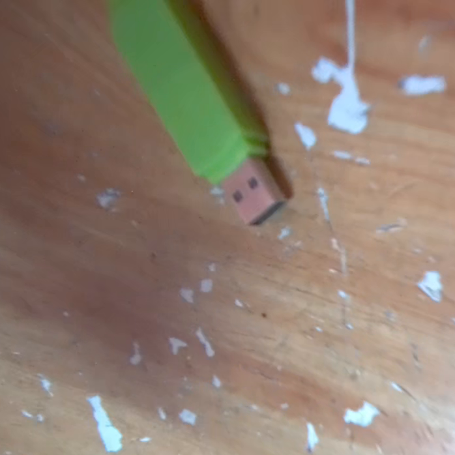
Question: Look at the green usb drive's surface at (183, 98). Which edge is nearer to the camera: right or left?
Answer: The right edge.

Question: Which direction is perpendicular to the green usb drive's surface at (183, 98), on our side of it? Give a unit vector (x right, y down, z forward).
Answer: x=-0.74, y=0.03, z=-0.68

